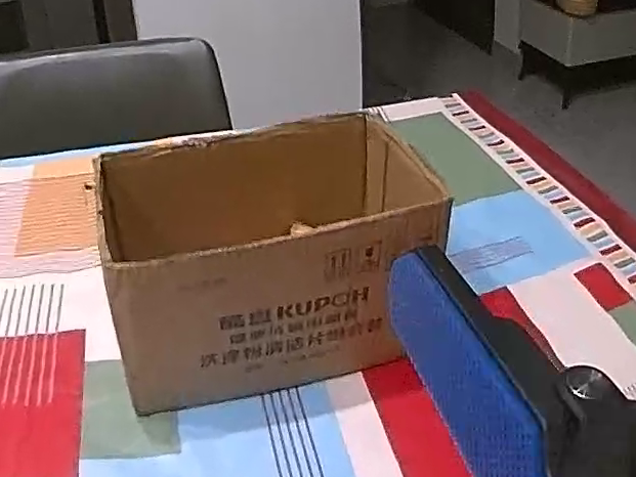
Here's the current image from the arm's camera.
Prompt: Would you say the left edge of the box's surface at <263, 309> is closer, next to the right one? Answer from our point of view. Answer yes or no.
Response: Yes

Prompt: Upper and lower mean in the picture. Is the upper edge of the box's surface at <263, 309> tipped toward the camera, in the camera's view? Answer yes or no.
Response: Yes

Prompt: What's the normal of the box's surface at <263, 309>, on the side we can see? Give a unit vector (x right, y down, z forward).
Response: [0.32, 0.59, -0.75]

